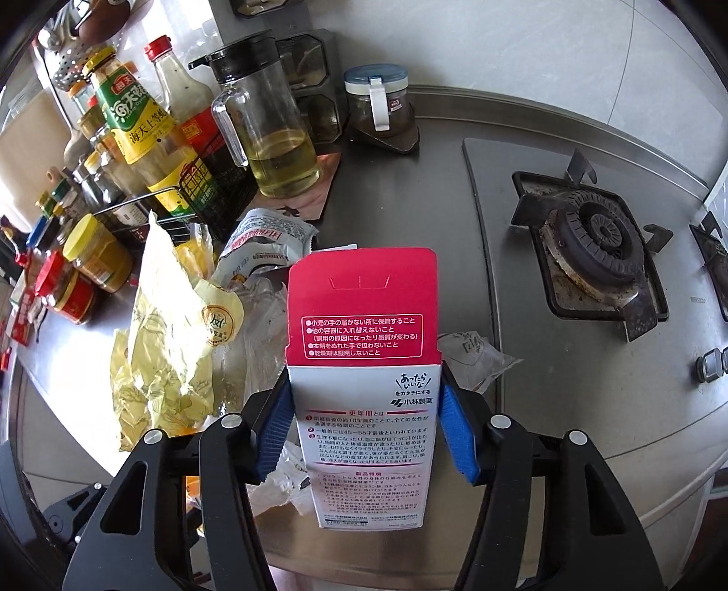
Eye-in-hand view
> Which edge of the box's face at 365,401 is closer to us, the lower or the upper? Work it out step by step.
Normal (right, down, forward): x=-0.05, y=0.14, z=-0.99
Result: the upper edge
